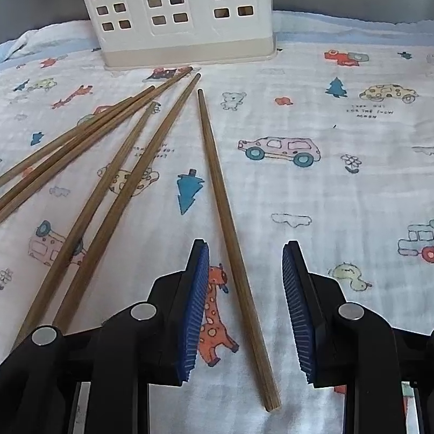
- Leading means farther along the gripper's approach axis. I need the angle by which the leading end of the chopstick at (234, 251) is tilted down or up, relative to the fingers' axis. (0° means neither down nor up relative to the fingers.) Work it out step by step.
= Ends: upper (197, 89); lower (274, 410)
Axis, lower to upper (right, down, forward): (-0.16, -0.79, 0.59)
Fingers: (0.07, -0.40, 0.92)
Result: 31 degrees up
